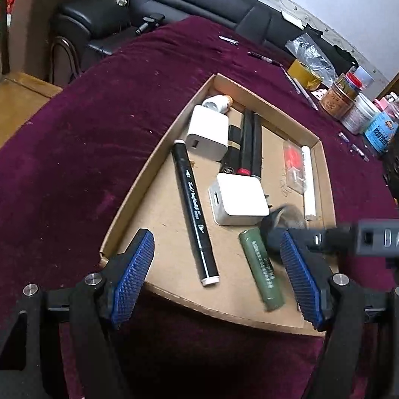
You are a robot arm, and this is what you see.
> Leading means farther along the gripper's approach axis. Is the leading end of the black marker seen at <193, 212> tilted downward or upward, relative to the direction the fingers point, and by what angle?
43 degrees upward.
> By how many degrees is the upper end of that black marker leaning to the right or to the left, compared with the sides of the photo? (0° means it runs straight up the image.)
13 degrees to the left.
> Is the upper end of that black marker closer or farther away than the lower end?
Farther away.
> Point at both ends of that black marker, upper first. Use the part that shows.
<177, 139> and <211, 284>
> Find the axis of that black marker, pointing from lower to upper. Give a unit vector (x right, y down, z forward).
x=-0.22, y=-0.88, z=0.42
